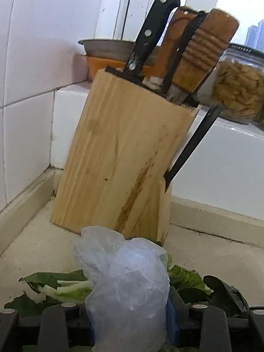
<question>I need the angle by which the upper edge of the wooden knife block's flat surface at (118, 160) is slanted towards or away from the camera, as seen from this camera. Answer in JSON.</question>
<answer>{"direction": "towards", "degrees": 20}</answer>
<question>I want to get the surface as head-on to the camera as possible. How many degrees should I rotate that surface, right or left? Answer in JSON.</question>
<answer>{"turn": "right", "degrees": 22}</answer>
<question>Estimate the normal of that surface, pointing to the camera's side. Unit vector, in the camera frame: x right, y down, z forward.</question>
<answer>[-0.32, 0.37, -0.87]</answer>
